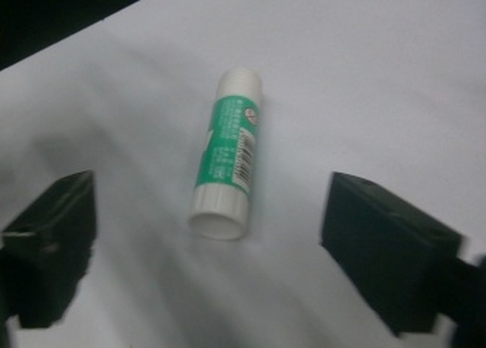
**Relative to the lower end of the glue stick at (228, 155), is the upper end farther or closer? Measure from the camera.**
Farther

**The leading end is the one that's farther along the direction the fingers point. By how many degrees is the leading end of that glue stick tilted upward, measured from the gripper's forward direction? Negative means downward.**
38

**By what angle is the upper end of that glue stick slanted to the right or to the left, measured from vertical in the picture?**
To the right by 9 deg

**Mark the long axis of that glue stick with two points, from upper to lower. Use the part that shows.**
(242, 68) and (215, 239)

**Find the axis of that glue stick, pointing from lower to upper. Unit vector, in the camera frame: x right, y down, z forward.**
[0.10, -0.81, 0.58]

